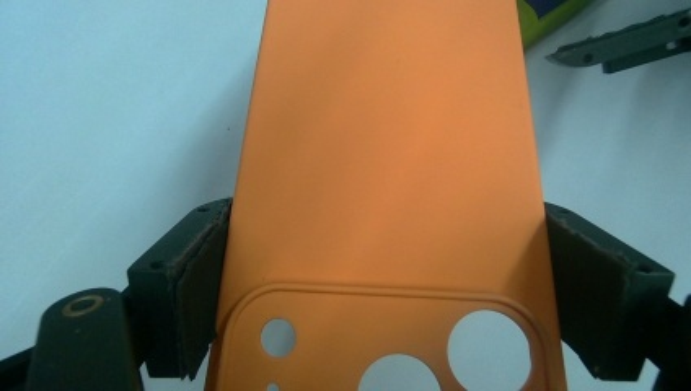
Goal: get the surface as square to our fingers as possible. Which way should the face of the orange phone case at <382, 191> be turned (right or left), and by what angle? Turn it right by 1 degree
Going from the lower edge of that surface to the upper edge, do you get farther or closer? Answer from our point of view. Farther
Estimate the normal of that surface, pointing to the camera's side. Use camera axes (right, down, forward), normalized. x=-0.01, y=-0.25, z=-0.97
